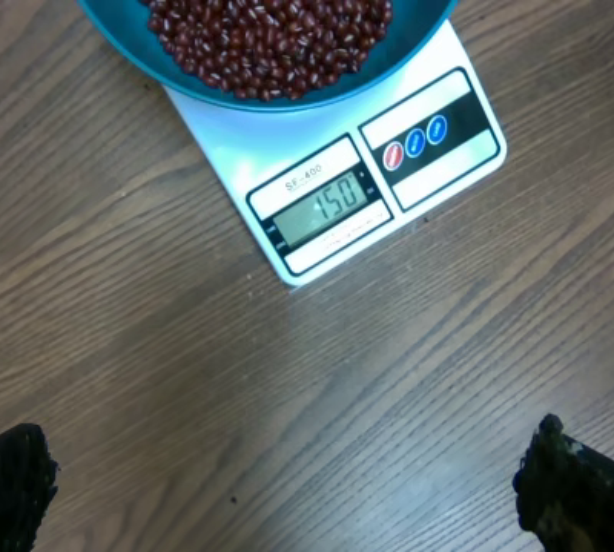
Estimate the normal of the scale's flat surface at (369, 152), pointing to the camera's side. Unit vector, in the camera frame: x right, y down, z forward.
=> x=0.13, y=0.20, z=-0.97
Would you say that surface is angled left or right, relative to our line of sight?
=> Right.
